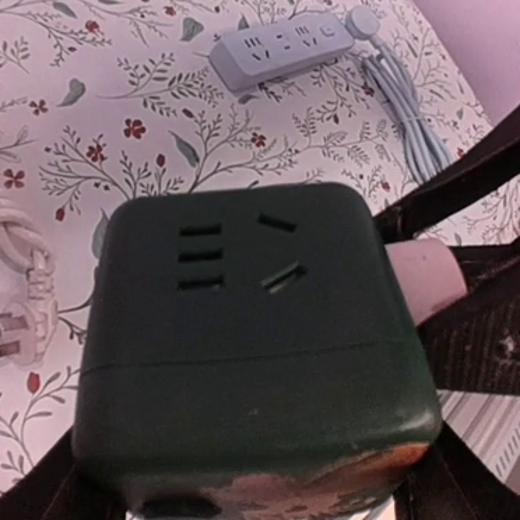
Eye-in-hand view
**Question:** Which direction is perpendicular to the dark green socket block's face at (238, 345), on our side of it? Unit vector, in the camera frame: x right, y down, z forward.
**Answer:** (-0.02, -0.66, -0.75)

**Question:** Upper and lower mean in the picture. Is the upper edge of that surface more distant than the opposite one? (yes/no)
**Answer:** Yes

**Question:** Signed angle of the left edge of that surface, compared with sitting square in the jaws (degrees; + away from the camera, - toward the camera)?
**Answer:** 1

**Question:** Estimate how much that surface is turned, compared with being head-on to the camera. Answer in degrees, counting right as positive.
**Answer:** -3

